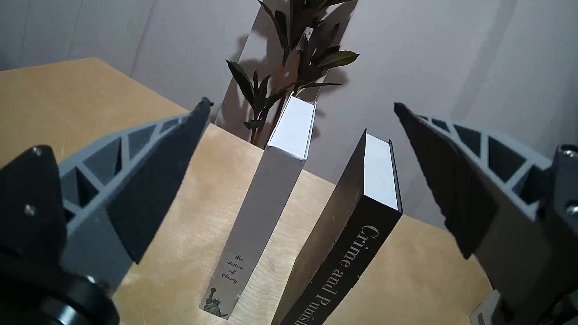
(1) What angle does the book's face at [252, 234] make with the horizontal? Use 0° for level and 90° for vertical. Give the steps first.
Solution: Normal (right, down, forward): [-0.14, 0.51, -0.85]
Up: [0.36, -0.78, -0.52]
Result: 89 deg.
